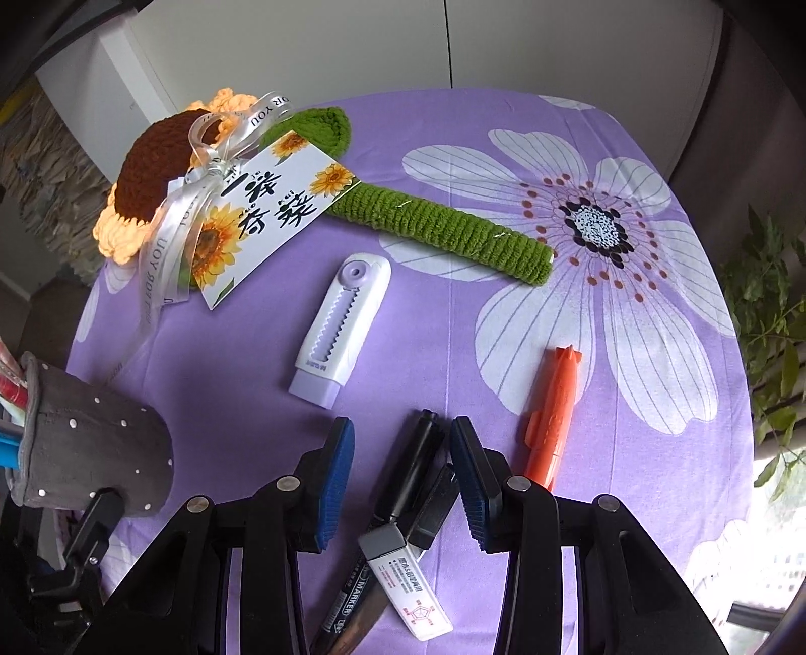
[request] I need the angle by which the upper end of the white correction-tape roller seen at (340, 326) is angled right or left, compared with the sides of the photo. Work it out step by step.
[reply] Ends: upper (374, 253); lower (309, 401)
Result: Right by 24°
